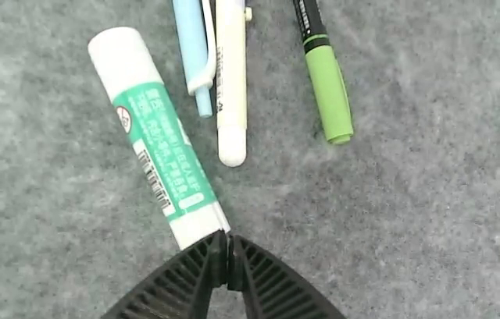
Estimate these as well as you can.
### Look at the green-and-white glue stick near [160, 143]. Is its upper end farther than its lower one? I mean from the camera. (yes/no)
yes

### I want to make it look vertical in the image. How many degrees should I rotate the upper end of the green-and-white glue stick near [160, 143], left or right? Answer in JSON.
{"turn": "right", "degrees": 25}

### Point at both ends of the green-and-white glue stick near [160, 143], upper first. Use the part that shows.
[106, 30] and [206, 241]

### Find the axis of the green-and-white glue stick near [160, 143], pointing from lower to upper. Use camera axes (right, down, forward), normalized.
x=-0.43, y=-0.90, z=0.10

